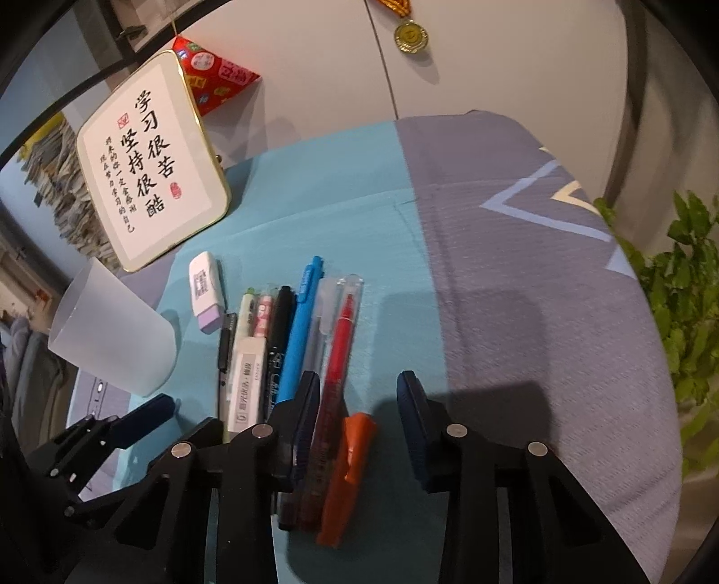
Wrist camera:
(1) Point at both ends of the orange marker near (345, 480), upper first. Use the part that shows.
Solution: (362, 412) and (327, 546)
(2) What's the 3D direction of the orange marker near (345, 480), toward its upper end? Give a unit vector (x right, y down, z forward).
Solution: x=0.22, y=-0.83, z=0.50
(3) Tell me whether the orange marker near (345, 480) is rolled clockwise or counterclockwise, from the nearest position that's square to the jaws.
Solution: clockwise
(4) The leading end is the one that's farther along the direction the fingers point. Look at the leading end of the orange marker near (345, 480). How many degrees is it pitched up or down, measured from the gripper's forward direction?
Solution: 47° up
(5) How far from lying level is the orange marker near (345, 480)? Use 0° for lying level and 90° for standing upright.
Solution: 1°
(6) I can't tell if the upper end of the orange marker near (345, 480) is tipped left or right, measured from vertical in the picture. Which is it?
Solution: right
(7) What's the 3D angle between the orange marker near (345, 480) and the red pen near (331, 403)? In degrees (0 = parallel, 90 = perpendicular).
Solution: 6°
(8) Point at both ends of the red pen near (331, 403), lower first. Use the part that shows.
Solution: (308, 530) and (355, 274)
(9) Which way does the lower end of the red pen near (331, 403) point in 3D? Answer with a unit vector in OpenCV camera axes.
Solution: x=-0.14, y=0.82, z=-0.56
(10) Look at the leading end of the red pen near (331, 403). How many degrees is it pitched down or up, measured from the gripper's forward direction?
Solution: 44° up
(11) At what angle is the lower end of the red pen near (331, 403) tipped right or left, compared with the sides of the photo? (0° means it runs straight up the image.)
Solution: 10° left
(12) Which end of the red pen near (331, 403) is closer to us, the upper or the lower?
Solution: the lower end
